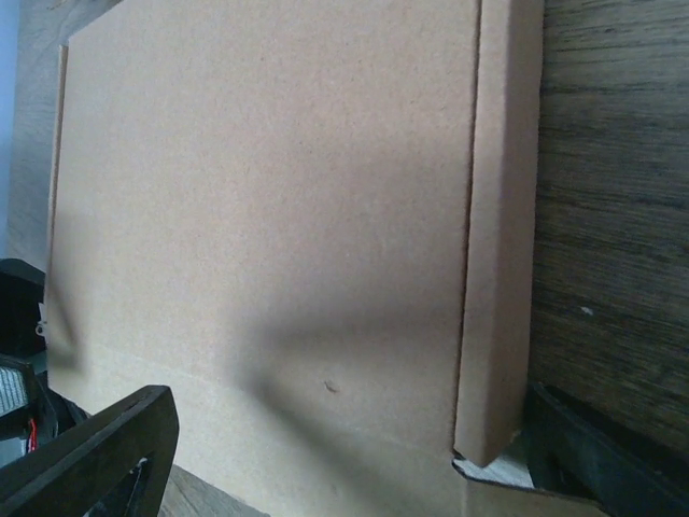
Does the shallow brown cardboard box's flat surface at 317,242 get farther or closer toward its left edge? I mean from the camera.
farther
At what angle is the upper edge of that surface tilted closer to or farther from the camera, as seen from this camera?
farther by 3°
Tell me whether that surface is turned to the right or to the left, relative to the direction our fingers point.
left
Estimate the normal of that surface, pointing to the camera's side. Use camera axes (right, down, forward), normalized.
[-0.60, -0.01, -0.80]
